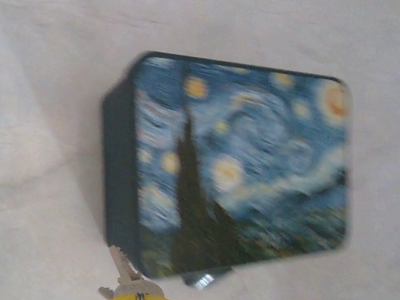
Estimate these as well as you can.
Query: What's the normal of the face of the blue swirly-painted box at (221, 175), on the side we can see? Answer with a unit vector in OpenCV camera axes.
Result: (0.54, -0.09, -0.83)
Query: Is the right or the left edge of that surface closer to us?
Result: Left
